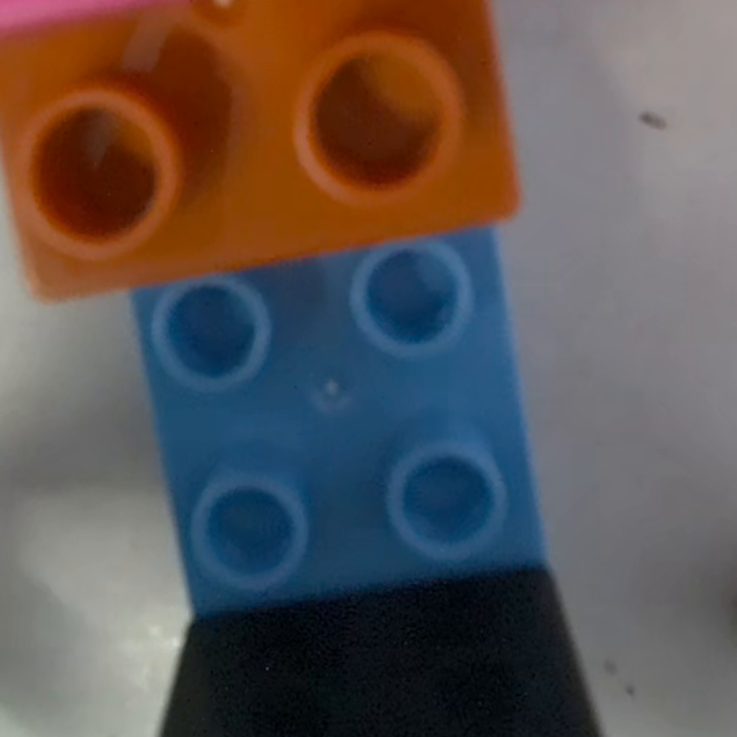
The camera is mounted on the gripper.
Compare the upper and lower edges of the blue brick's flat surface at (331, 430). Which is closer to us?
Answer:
Upper.
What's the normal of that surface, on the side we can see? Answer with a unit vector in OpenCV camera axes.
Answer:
(0.02, 0.38, -0.93)
